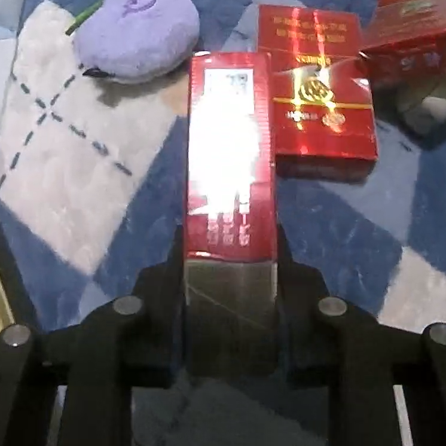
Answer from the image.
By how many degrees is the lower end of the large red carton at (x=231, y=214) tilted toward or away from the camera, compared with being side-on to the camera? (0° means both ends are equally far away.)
Toward the camera by 11°.
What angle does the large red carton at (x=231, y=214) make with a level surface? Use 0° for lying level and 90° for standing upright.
6°.
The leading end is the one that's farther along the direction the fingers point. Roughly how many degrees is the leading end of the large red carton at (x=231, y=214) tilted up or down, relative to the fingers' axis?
Up by 55°.
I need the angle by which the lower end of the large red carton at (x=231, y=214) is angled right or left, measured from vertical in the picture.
Right by 1°.
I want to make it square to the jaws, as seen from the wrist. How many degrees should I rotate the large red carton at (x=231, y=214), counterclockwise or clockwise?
0°.
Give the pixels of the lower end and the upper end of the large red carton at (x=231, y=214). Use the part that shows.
(x=232, y=375) and (x=228, y=52)
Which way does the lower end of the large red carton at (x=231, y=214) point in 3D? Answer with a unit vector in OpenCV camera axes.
[0.01, 0.99, -0.13]
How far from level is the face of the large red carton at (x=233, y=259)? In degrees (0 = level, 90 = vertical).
10°.
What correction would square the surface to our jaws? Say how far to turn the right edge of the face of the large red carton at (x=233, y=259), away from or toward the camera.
Turn it away from the camera by 6°.
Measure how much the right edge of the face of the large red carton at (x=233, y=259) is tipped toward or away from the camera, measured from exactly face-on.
Toward the camera by 4°.
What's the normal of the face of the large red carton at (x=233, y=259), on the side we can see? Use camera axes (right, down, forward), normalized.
[-0.09, -0.15, -0.98]
